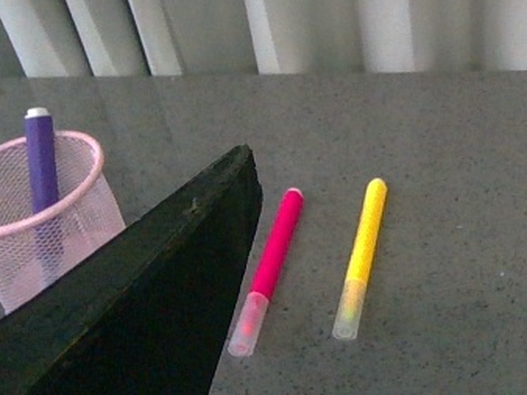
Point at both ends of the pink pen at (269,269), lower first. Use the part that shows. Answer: (238,356) and (297,189)
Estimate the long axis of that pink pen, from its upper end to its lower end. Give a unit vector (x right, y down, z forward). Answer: [-0.27, 0.71, -0.65]
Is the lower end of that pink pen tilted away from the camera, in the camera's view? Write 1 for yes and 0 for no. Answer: 0
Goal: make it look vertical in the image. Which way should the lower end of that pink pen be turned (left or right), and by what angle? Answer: turn it 19° right
